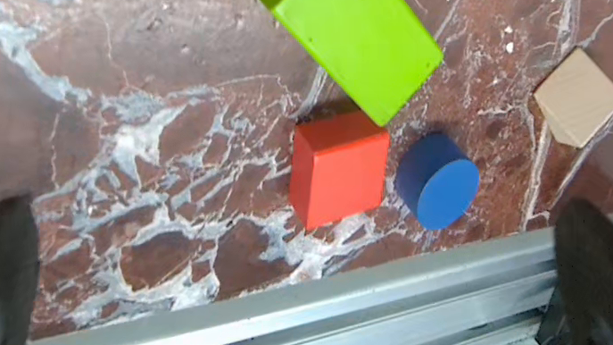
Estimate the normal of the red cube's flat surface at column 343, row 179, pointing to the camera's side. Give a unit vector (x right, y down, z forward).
[0.45, 0.60, -0.67]
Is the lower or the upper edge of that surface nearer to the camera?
the upper edge
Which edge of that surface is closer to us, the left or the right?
the left edge
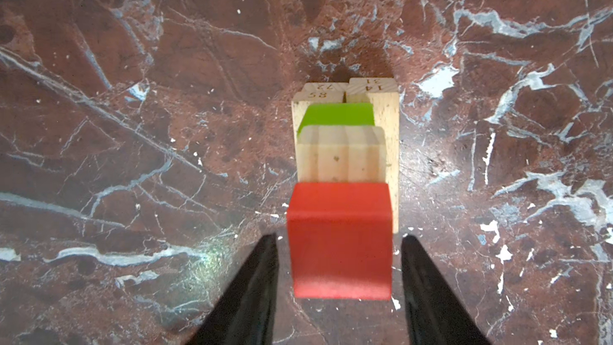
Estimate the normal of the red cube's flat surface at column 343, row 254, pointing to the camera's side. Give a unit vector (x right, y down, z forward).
[-0.18, 0.49, -0.86]
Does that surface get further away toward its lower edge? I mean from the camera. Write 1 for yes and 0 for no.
1
